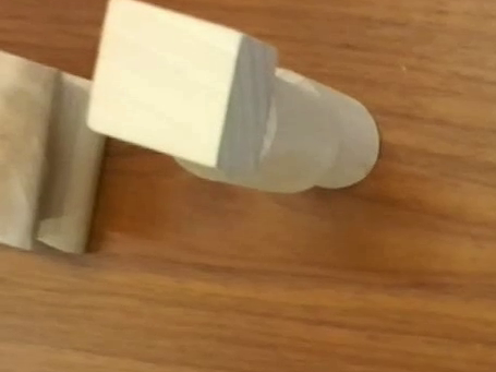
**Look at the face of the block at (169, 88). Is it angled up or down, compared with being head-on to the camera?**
Up

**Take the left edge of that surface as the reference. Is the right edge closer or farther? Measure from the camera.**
Closer

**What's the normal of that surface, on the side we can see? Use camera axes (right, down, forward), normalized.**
x=-0.51, y=-0.10, z=-0.85

